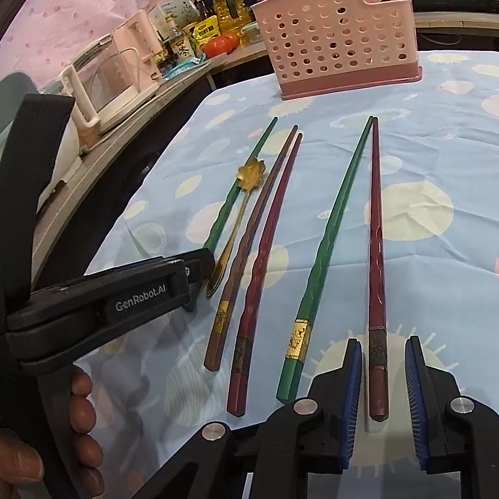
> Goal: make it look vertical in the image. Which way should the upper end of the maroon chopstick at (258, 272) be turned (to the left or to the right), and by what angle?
Turn it to the left by 13°.
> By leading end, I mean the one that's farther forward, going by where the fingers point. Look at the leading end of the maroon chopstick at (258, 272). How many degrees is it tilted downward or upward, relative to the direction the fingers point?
Upward by 40°.
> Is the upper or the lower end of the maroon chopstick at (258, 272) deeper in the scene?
The upper end.
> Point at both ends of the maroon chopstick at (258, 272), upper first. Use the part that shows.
(300, 133) and (235, 416)
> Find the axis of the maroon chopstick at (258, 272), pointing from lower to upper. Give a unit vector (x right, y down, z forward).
[0.23, -0.76, 0.61]
